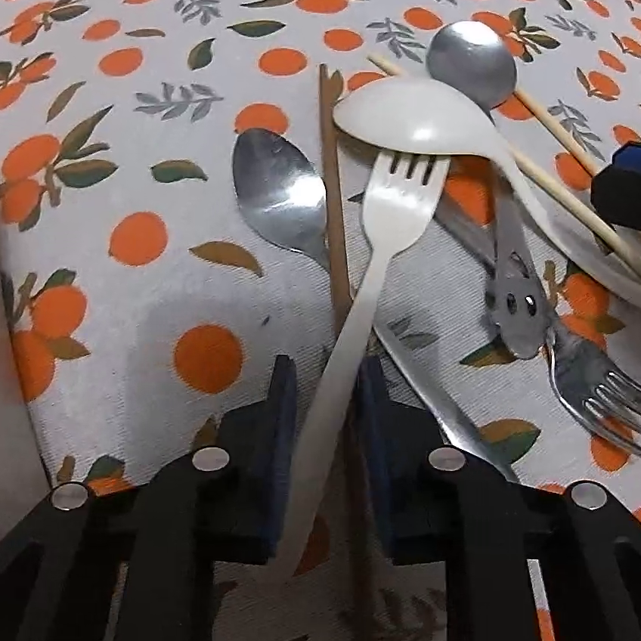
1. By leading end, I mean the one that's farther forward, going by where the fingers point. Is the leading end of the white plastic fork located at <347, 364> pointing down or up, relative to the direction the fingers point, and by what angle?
45° up
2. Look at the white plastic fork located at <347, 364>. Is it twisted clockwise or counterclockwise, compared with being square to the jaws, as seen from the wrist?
clockwise
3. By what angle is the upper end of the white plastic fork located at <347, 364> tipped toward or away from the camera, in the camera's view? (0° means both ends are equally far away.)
21° away
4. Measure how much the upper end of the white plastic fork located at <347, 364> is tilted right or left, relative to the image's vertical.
18° right
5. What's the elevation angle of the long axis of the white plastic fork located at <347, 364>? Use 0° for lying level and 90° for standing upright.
1°
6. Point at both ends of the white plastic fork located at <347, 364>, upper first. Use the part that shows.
<414, 147> and <273, 576>
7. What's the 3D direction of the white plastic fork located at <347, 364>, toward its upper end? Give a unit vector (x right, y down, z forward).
(0.32, -0.88, 0.34)
